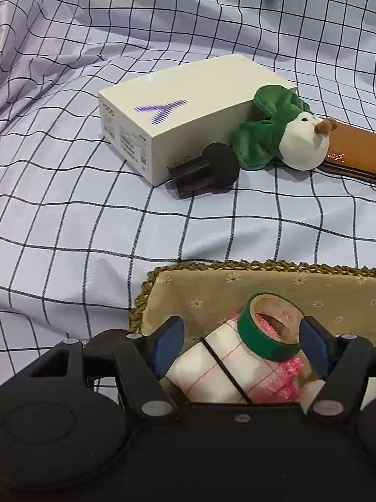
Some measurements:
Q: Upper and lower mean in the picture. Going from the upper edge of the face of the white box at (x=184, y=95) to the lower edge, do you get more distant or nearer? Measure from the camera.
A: Nearer.
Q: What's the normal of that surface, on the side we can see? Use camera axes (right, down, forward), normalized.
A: (0.05, -0.49, -0.87)
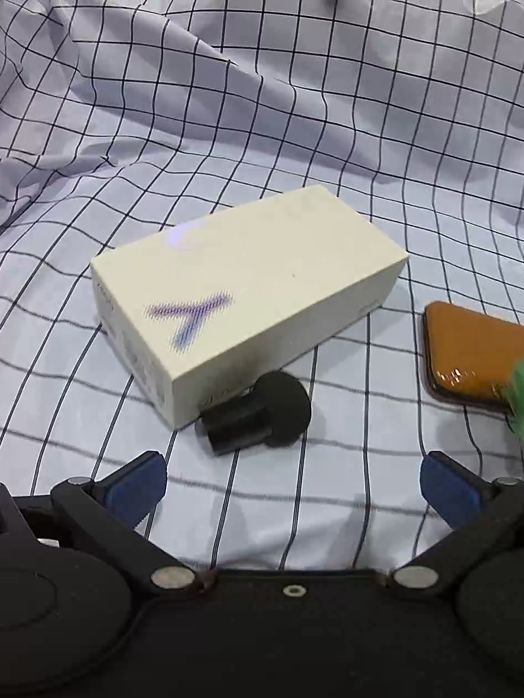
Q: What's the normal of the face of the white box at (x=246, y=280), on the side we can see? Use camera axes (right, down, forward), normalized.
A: (0.15, -0.59, -0.79)
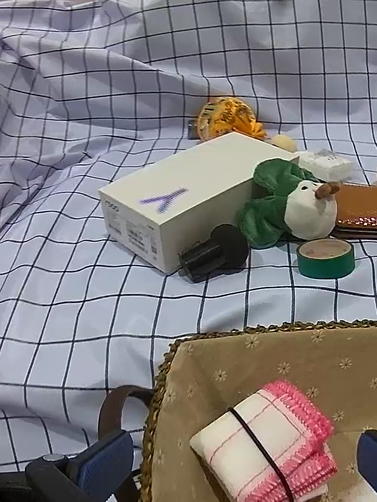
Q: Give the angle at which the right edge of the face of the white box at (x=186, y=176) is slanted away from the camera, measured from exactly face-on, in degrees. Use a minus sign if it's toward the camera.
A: -7
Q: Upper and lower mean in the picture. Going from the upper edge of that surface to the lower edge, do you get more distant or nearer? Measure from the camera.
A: Nearer.
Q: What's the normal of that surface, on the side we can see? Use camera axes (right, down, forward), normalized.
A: (-0.06, -0.78, -0.63)
